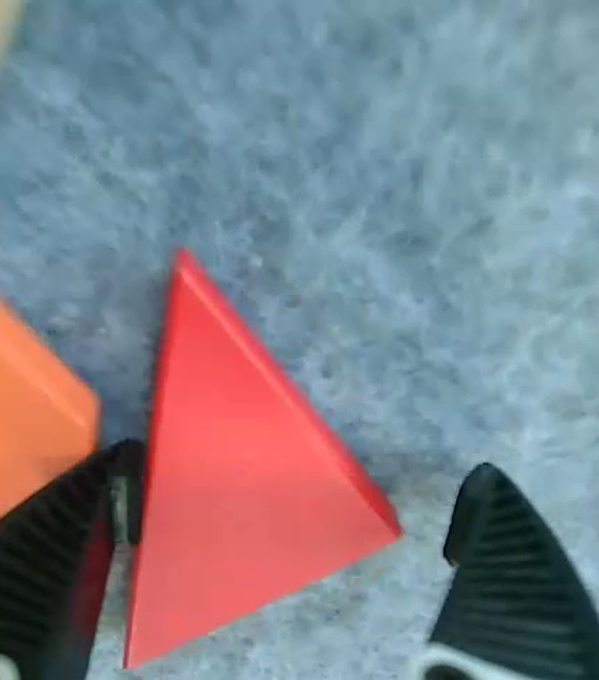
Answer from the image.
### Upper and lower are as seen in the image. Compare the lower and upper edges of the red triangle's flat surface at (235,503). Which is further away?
The lower edge.

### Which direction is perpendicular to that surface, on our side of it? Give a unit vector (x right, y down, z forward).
[0.06, 0.40, -0.91]

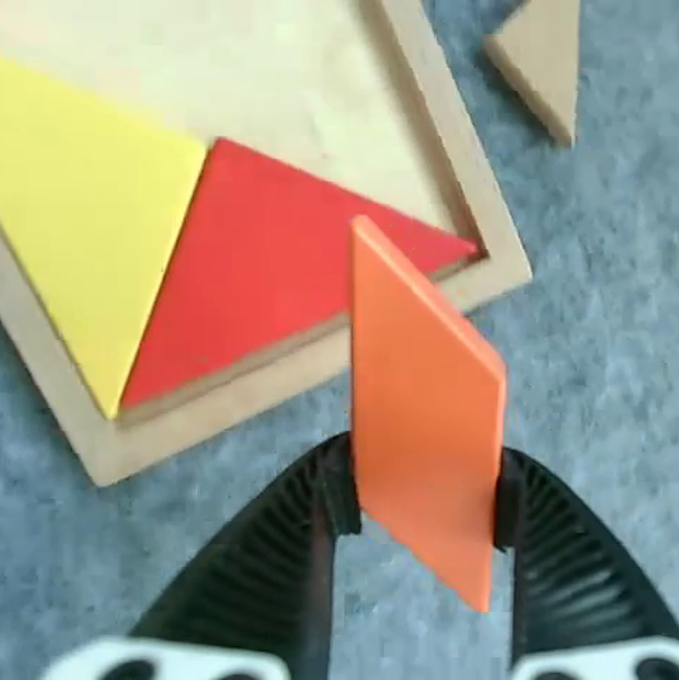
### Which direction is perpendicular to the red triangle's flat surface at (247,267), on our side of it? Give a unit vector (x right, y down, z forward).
[0.04, 0.10, -0.99]

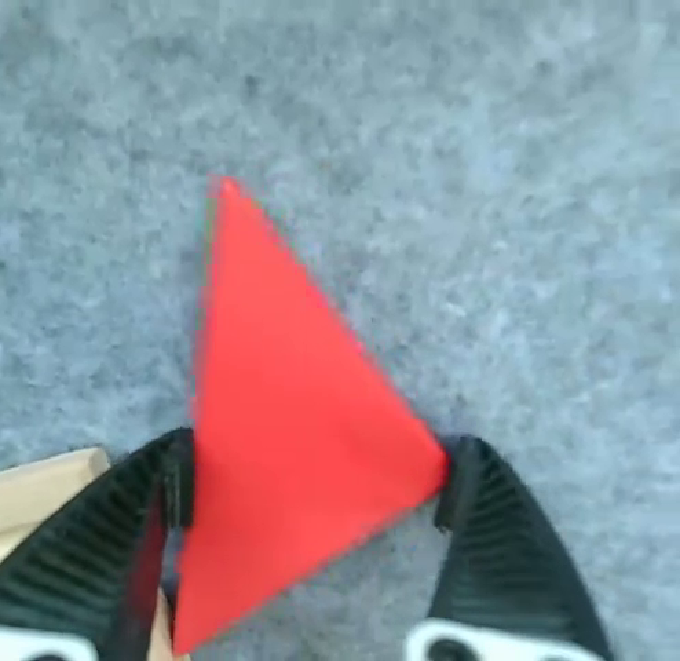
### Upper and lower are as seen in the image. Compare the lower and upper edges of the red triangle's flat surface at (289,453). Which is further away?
The lower edge.

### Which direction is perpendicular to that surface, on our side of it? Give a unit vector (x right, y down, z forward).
[-0.01, 0.19, -0.98]

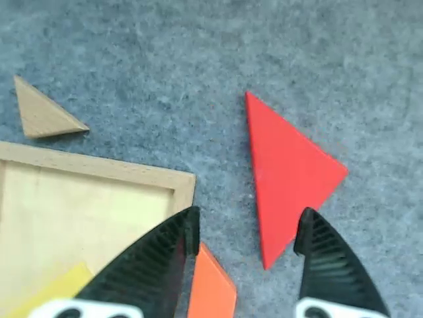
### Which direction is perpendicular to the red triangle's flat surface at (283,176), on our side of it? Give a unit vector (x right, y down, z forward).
[-0.08, 0.01, -1.00]

